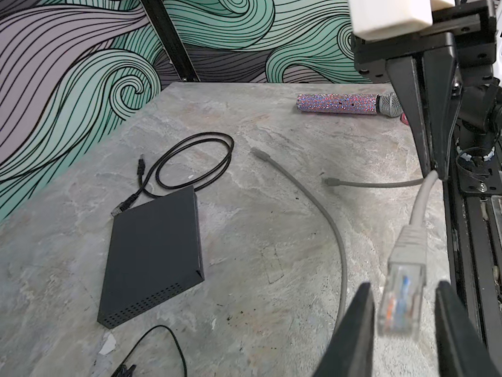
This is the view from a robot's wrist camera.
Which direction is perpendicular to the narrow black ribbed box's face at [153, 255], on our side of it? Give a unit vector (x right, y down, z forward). [-0.33, -0.67, -0.67]
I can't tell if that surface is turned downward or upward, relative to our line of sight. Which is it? Up
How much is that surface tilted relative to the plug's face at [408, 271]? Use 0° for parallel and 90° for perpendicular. 24°
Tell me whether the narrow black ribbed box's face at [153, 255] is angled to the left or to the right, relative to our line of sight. Left
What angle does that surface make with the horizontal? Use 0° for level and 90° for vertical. 1°
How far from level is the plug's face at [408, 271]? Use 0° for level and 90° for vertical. 24°
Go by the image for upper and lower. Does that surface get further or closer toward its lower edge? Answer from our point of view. Closer
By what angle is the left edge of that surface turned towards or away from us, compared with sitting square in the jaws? Towards by 3°
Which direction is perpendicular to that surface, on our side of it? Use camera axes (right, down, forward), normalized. [-0.11, -0.91, -0.40]
